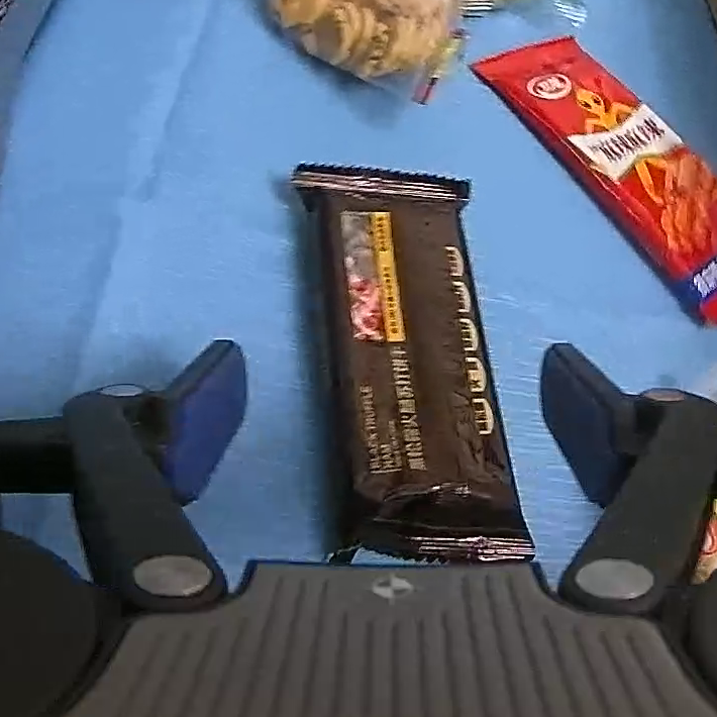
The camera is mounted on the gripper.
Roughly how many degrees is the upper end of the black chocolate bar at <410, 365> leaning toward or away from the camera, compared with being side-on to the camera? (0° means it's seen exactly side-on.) away from the camera by 28°
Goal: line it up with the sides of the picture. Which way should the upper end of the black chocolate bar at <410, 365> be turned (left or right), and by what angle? turn it right by 7°
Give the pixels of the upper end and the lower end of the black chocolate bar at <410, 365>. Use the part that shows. <384, 150> and <437, 579>
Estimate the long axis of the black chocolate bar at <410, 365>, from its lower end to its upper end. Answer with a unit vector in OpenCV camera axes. [-0.07, -0.89, 0.44]
